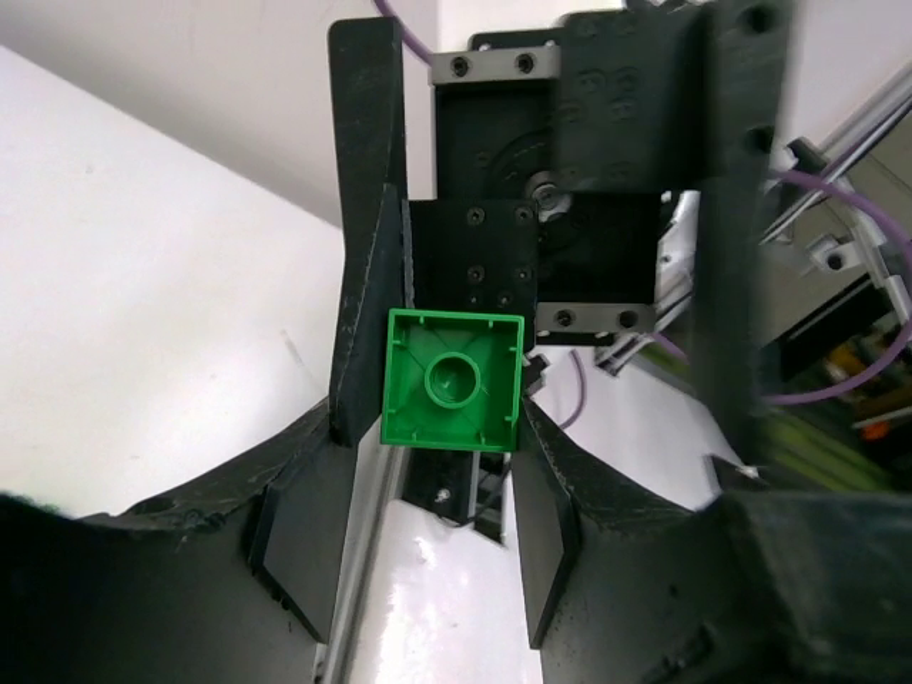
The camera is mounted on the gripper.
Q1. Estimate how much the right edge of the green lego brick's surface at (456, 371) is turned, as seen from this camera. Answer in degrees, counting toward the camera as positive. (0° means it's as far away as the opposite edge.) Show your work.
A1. Normal (right, down, forward): x=-0.09, y=-0.08, z=-0.99
Result: 5

